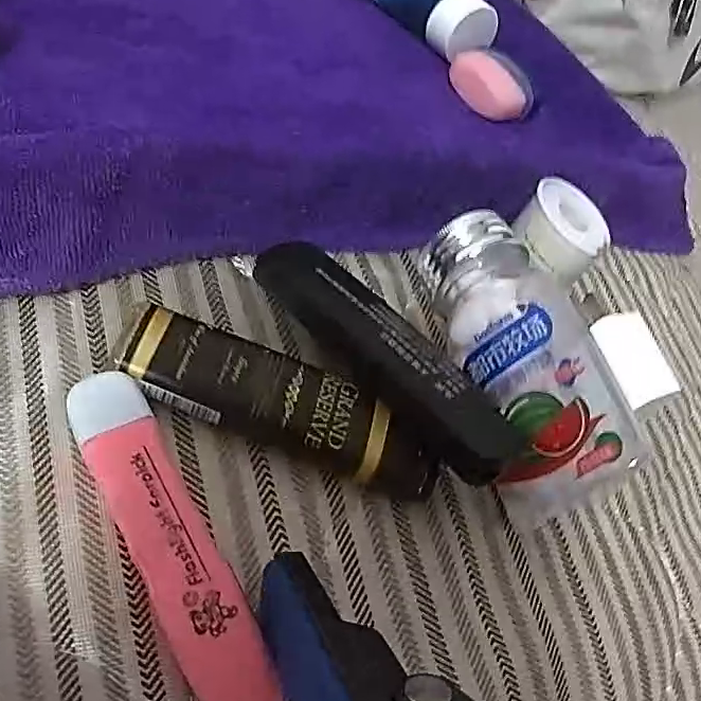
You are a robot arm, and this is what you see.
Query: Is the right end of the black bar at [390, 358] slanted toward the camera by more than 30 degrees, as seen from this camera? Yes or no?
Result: No.
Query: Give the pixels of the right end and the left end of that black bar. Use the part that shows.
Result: [508, 476] and [264, 246]
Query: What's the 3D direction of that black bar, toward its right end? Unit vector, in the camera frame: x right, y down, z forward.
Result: (0.69, 0.63, -0.35)
